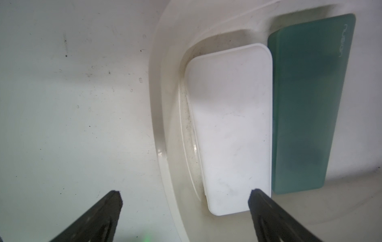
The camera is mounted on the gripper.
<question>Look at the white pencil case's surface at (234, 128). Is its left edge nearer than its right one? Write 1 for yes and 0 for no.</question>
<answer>1</answer>
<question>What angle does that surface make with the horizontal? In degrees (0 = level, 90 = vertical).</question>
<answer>3°</answer>
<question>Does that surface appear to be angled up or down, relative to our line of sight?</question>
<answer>down</answer>
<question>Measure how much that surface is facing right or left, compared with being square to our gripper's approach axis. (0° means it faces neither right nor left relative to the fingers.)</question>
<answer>right by 3°</answer>
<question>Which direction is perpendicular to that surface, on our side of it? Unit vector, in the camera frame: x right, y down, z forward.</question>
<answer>x=0.08, y=0.31, z=-0.95</answer>
